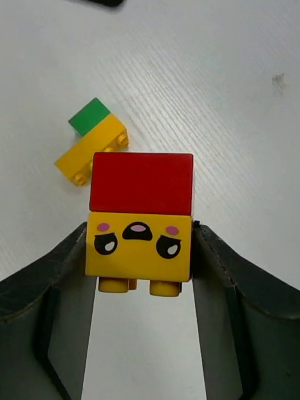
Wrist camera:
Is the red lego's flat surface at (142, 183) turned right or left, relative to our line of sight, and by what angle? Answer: 7 deg left
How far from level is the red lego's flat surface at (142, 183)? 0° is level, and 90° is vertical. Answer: 5 deg
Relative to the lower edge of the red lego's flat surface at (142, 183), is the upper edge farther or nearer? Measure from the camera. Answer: farther
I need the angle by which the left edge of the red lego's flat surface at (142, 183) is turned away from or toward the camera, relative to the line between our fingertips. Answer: 5 deg away from the camera
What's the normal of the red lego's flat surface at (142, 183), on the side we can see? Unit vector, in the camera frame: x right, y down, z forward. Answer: (-0.09, -0.14, -0.99)
